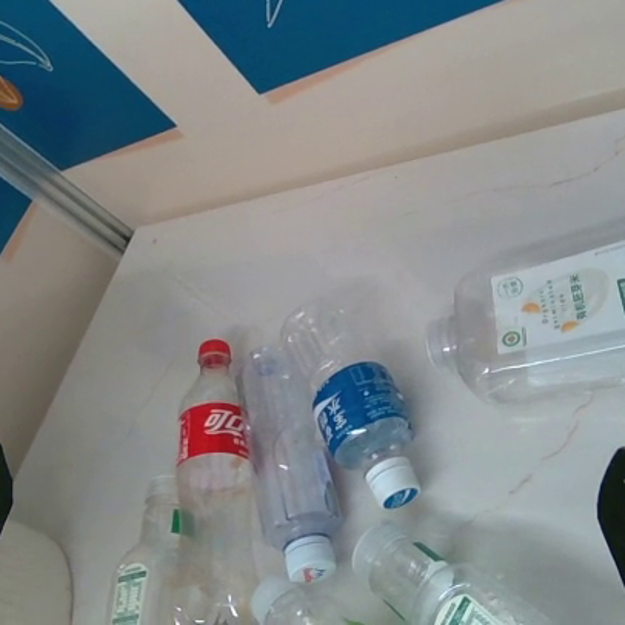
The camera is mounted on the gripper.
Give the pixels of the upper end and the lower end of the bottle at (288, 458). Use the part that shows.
(268, 346) and (311, 582)
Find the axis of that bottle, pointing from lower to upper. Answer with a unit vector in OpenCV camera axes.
(-0.19, -0.74, 0.65)
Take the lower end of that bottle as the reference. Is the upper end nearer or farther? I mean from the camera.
farther
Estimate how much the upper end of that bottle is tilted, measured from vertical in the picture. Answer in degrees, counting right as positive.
-10
